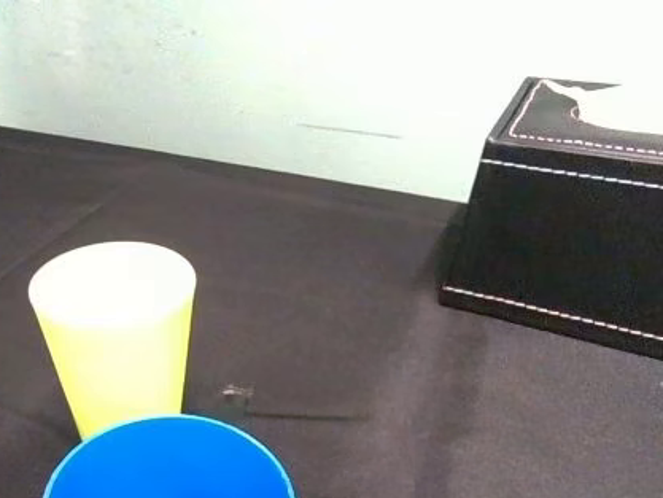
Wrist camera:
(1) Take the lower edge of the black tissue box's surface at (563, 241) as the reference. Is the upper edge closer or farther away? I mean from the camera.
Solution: Closer.
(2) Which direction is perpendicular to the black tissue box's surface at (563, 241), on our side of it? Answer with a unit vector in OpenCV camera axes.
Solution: x=-0.33, y=0.41, z=-0.85
